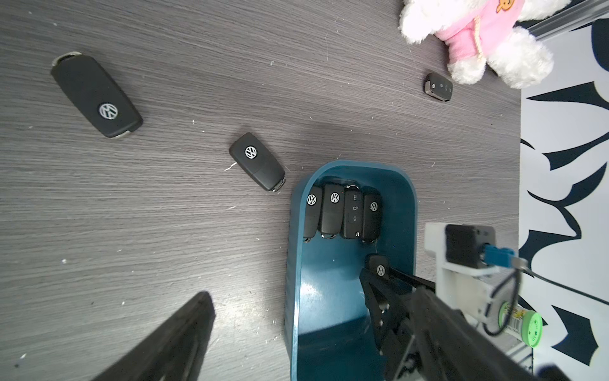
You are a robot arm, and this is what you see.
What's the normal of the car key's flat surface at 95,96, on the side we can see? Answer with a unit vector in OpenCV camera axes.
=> [0.38, 0.01, -0.92]
